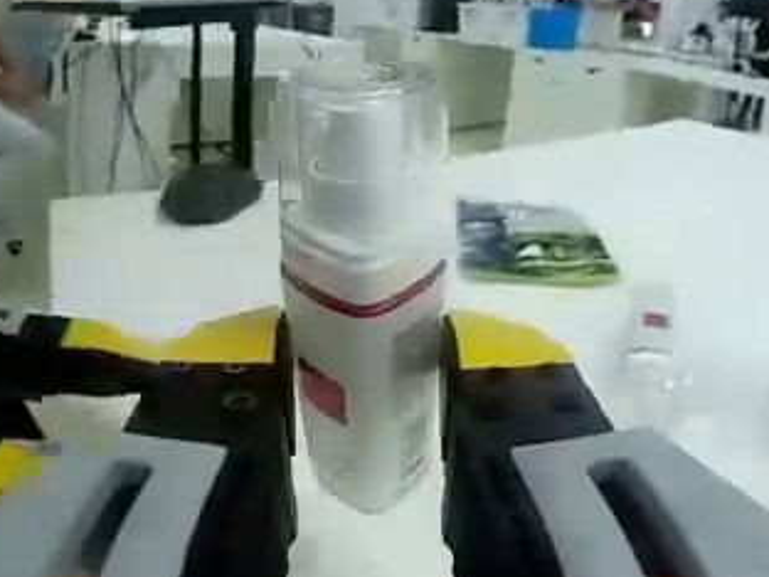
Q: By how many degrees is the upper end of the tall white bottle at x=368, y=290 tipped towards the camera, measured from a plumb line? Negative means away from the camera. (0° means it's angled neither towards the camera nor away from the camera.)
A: 0
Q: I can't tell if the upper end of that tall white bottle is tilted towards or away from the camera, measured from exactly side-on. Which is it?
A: towards the camera
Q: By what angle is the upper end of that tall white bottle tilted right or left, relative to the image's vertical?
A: 2° left
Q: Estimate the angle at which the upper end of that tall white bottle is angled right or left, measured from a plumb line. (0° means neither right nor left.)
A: 6° left
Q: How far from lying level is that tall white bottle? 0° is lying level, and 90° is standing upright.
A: 84°
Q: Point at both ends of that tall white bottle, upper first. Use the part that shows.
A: x=362, y=63 and x=374, y=511
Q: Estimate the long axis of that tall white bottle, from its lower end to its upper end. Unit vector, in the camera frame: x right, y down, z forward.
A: (-0.01, -0.86, -0.51)
